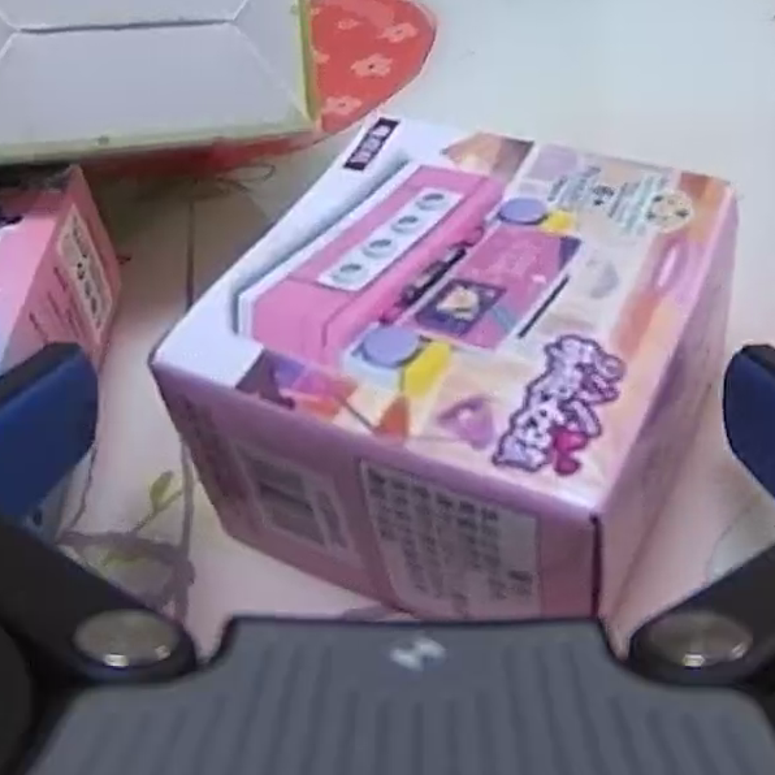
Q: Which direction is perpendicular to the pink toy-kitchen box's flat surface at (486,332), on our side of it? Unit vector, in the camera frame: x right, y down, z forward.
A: (-0.11, -0.65, -0.75)
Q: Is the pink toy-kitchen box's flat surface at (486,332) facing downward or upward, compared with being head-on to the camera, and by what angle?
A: Up by 44°.
